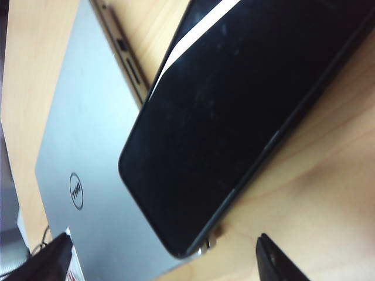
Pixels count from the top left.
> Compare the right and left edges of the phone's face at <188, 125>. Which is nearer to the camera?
Right.
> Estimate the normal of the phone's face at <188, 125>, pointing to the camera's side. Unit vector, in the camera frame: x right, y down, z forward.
(-0.64, 0.00, -0.77)
